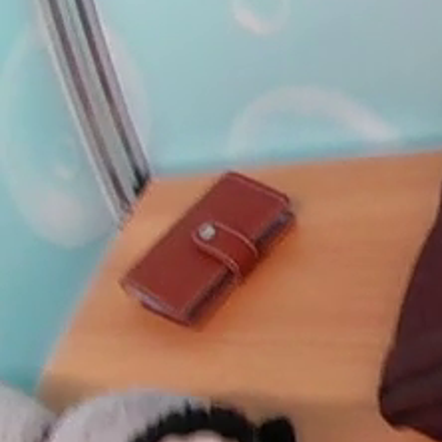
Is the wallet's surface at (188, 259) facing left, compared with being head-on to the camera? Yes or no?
yes

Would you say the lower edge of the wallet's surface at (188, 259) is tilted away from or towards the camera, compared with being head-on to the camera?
towards

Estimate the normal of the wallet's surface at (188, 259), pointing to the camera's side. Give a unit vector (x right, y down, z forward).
(-0.37, -0.75, -0.55)

